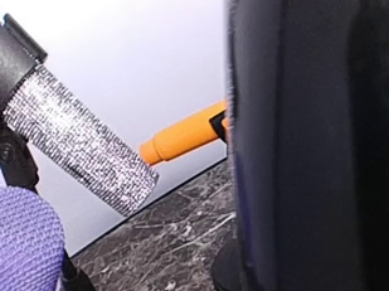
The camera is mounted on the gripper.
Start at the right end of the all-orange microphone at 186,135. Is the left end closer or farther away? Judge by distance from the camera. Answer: farther away
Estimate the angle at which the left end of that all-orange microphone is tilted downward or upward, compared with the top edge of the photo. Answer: down by 27°
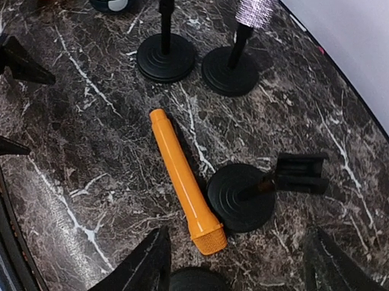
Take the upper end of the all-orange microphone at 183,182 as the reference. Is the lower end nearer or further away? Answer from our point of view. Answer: nearer
